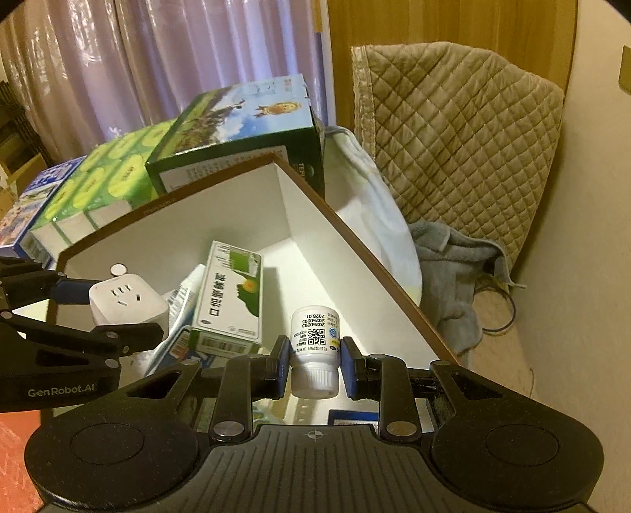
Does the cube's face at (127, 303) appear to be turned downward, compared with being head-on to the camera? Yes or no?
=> no
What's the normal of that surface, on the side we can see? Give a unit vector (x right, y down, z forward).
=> (0.31, -0.80, -0.52)
